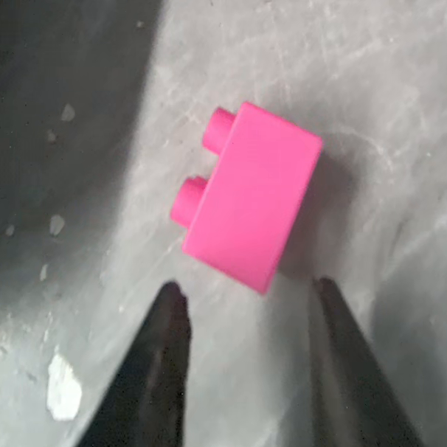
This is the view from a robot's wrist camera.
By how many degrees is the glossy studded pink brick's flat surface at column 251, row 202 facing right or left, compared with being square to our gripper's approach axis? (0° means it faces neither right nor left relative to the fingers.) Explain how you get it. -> Normal (right, down, forward): x=0.01, y=0.14, z=-0.99
Fingers: x=0.02, y=-0.74, z=0.67
Result: 3° right
